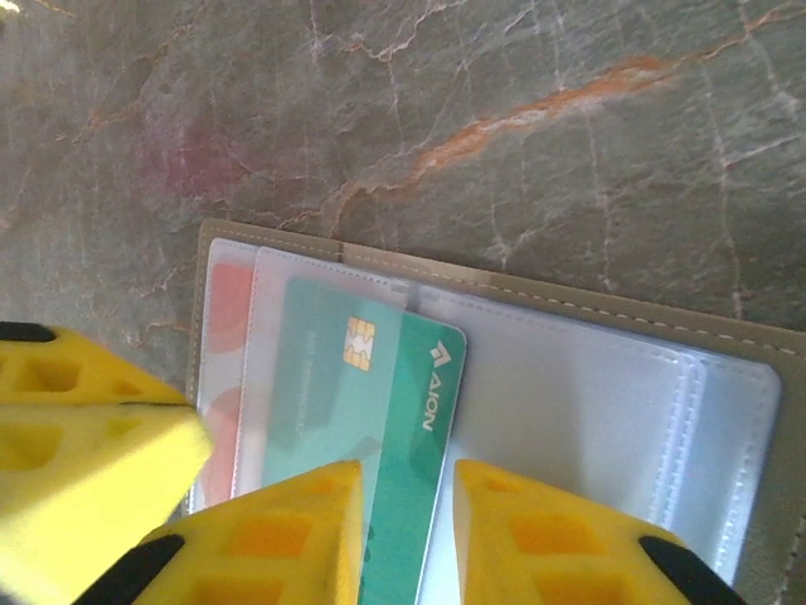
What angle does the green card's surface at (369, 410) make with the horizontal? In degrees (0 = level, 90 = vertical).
3 deg.

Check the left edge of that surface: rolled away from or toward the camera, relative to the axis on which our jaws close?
Away from the camera.

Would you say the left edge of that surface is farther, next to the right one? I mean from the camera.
Yes.

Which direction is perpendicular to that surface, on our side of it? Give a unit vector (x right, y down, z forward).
[-0.64, 0.00, -0.77]

